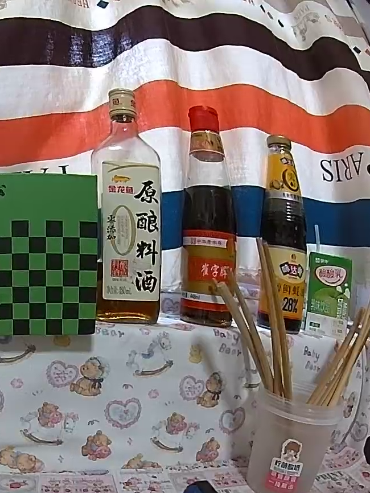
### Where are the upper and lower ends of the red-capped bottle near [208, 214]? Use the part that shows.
[203, 106] and [200, 323]

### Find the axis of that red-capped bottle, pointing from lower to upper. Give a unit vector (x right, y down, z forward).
[0.08, -0.98, 0.16]

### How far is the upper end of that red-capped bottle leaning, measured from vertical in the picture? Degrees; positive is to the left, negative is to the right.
-1

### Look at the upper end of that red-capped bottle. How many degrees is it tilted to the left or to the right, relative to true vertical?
2 degrees right

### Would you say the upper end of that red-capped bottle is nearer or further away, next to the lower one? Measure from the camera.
Further away

